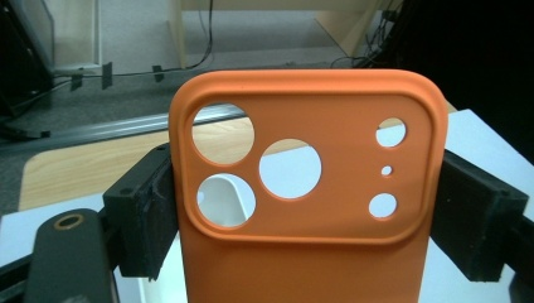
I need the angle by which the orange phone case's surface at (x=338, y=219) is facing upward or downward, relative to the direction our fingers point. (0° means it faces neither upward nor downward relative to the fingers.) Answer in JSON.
{"direction": "up", "degrees": 6}
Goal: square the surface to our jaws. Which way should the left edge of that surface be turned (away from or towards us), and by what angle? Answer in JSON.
{"turn": "towards", "degrees": 2}
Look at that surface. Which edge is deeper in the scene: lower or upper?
lower
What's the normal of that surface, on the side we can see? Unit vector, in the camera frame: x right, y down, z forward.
(-0.04, 0.22, -0.97)
